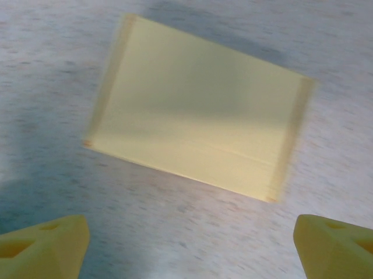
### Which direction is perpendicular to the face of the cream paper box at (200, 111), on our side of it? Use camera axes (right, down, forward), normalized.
x=0.06, y=-0.01, z=-1.00

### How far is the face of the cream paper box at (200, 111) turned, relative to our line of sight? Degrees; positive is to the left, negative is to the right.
-7

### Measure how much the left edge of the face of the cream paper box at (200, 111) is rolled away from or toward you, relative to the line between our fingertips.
Toward me by 4°.

